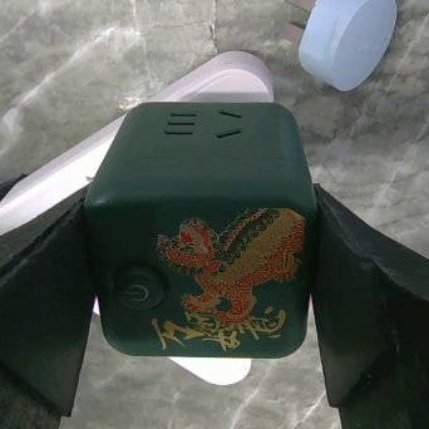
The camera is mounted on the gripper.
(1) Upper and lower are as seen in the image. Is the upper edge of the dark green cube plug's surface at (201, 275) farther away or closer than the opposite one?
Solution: Closer.
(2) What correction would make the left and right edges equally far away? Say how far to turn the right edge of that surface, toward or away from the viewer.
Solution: Turn it away from the viewer by 5°.
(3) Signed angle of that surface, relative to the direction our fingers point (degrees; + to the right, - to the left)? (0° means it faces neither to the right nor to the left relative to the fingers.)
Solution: -2
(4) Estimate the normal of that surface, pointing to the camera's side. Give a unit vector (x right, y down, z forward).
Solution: x=-0.05, y=0.57, z=-0.82
